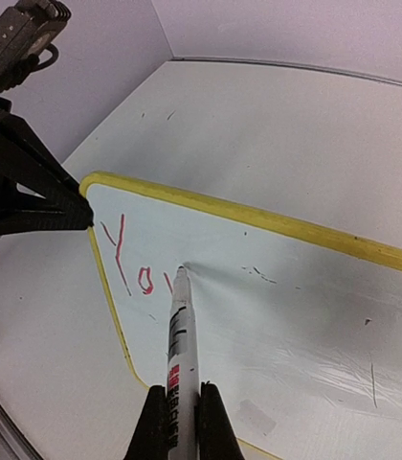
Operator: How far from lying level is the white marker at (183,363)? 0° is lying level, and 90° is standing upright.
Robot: 28 degrees
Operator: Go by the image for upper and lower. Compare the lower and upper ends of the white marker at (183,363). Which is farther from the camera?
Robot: upper
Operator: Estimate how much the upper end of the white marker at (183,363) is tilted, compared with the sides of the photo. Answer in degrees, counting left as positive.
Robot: 0
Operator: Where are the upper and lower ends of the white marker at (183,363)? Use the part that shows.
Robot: (182,266) and (183,459)
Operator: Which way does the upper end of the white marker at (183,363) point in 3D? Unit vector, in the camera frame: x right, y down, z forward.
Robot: [-0.05, -0.42, 0.91]
